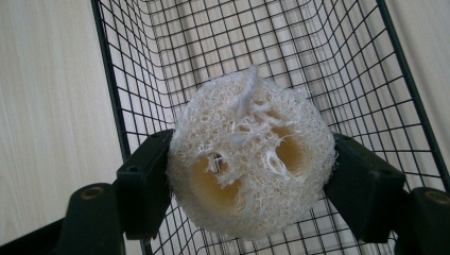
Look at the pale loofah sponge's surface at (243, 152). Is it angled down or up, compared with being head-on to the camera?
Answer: Down.
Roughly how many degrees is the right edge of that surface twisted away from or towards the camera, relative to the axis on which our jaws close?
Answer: Towards the camera by 2°.
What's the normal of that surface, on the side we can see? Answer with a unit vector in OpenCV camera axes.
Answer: [-0.03, 0.18, -0.98]
